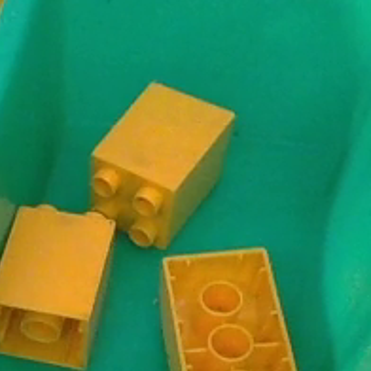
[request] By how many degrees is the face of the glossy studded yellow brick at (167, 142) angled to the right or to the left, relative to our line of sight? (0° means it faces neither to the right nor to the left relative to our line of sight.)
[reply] To the right by 6 degrees
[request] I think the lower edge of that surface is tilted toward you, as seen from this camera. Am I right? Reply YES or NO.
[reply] YES
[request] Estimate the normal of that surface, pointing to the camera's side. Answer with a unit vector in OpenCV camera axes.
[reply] x=0.10, y=-0.65, z=-0.76
